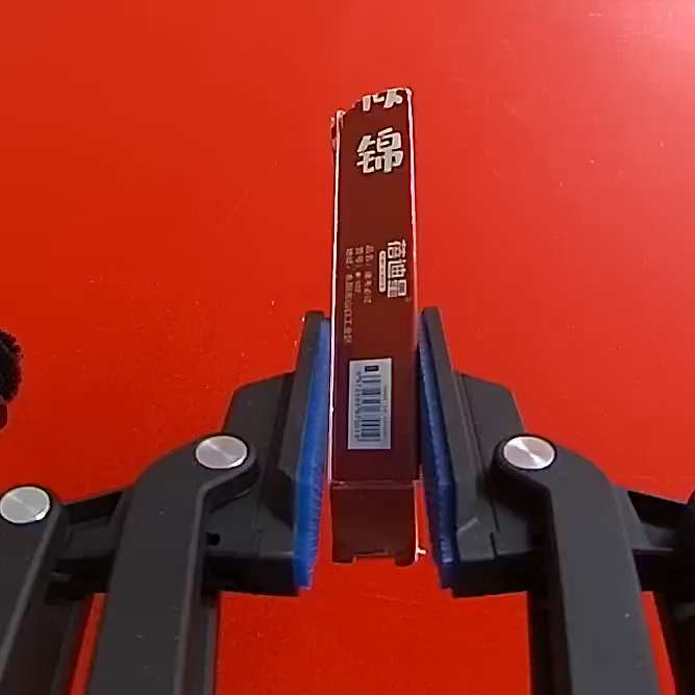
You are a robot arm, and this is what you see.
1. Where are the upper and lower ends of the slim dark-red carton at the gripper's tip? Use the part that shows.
377,88 and 375,566
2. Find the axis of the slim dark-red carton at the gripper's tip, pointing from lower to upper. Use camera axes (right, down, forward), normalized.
[0.02, -0.97, 0.26]
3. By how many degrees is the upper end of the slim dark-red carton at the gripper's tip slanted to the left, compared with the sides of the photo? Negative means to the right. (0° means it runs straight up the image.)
0
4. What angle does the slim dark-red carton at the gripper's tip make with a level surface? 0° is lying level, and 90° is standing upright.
0 degrees
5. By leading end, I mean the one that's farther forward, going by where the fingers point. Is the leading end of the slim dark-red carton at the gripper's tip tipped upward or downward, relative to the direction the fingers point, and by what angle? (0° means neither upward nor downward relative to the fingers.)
45 degrees upward
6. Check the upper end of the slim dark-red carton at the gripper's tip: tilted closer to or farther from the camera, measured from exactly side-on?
Farther from the camera
